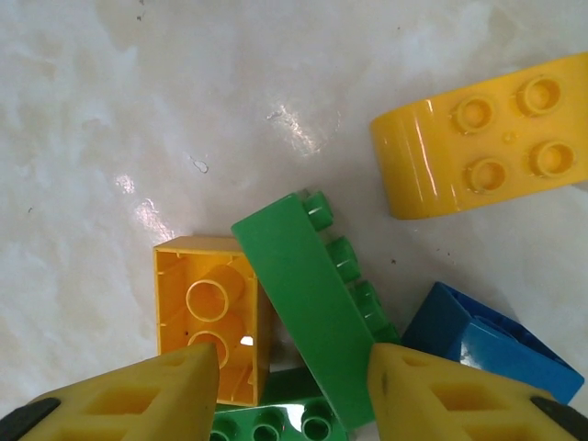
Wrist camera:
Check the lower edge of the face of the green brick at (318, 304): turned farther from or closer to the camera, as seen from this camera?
farther
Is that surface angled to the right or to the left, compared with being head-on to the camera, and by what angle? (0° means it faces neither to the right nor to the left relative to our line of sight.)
left by 4 degrees
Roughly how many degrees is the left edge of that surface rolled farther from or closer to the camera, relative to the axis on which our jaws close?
farther by 7 degrees
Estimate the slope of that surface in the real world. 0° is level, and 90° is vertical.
0 degrees
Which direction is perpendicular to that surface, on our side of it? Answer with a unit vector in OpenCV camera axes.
x=-0.12, y=0.12, z=-0.99
